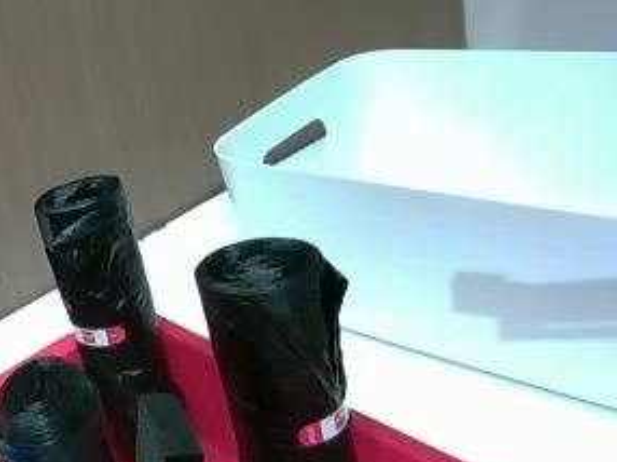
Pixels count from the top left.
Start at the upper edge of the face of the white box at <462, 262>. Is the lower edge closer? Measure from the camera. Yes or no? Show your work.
Normal (right, down, forward): [-0.55, 0.52, -0.65]
Result: No.

